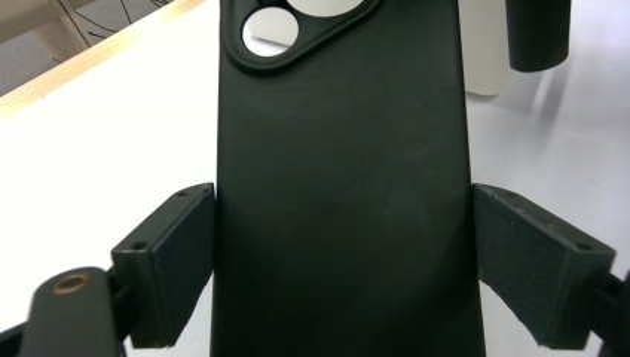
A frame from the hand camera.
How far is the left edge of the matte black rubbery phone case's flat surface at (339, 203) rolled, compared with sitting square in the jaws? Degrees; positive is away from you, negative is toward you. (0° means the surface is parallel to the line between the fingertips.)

1

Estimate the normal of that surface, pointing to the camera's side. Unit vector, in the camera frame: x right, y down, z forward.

[-0.02, -0.07, -1.00]

